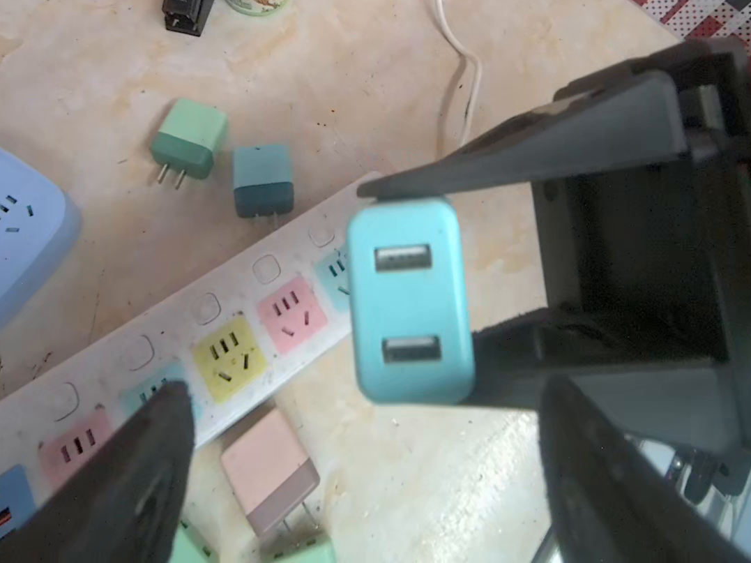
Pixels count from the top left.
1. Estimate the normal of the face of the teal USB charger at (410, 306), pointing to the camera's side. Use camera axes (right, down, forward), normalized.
(-0.15, 0.17, -0.97)
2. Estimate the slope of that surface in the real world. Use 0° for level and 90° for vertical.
28°
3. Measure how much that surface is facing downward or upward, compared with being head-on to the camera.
down by 12°
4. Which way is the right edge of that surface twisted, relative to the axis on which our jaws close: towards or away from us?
towards
